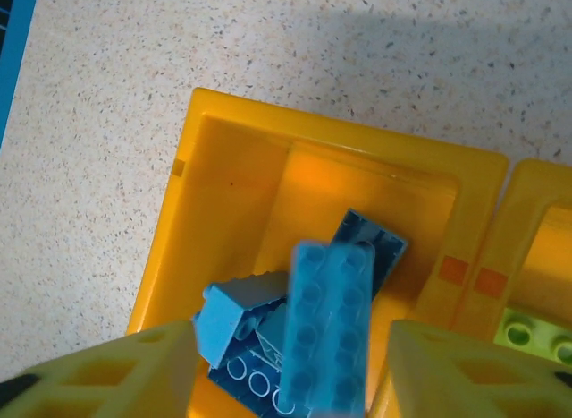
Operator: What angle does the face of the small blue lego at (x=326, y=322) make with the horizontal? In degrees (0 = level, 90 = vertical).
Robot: 21 deg
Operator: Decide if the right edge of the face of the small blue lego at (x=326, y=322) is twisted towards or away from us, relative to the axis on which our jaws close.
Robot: towards us
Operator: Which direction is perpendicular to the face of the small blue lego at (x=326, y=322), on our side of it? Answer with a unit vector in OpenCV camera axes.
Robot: [-0.18, -0.27, -0.94]
